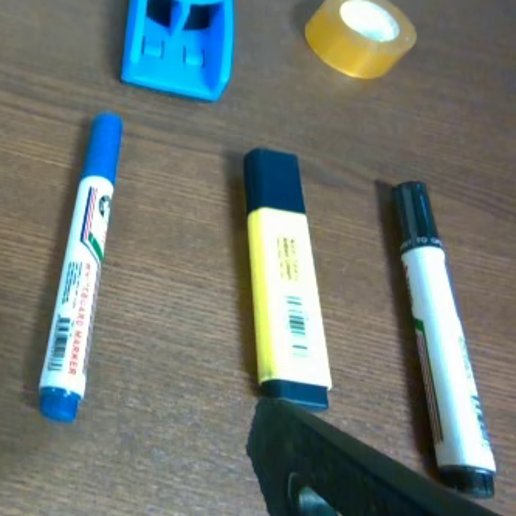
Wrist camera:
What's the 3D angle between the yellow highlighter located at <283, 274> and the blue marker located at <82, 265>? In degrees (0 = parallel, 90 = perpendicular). 4 deg.
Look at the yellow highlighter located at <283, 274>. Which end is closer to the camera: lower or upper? The lower end.
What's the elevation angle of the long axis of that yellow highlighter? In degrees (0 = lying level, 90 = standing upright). 2 deg.
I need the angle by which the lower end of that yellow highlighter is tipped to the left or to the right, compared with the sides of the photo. To the right by 5 deg.
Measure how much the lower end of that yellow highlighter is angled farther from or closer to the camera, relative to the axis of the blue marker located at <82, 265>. Farther from the camera by 4 deg.
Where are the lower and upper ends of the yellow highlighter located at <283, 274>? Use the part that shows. <295, 409> and <271, 146>
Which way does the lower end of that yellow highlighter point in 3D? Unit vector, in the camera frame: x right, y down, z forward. (0.05, 0.89, -0.46)
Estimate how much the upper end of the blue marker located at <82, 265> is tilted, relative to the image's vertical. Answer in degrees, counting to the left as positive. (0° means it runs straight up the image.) -10
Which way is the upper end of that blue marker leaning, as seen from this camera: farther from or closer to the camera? Farther from the camera.
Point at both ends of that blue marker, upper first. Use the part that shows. <109, 113> and <54, 419>
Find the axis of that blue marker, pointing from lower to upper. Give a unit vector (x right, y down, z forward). (-0.01, -0.86, 0.51)
